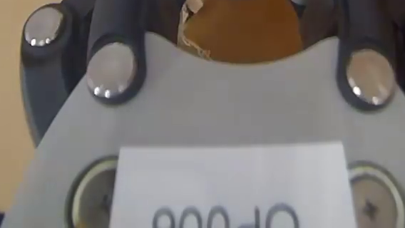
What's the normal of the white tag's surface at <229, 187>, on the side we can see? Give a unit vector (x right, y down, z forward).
x=-0.08, y=-0.31, z=-0.95

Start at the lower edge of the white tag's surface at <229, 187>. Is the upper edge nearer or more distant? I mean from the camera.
more distant

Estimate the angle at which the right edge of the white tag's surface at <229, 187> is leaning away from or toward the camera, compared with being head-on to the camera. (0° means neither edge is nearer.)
1° toward

